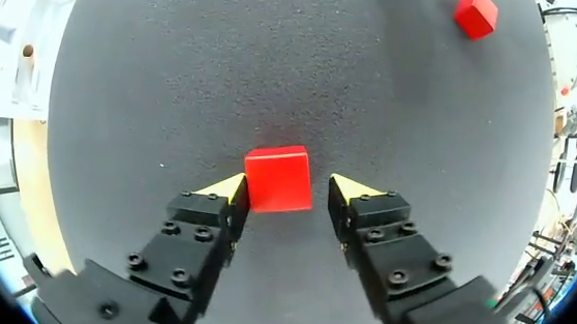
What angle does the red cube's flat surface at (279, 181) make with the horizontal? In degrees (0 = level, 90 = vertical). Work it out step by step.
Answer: Normal (right, down, forward): x=0.01, y=0.21, z=-0.98
Up: x=0.00, y=0.18, z=-0.98
Result: 1°
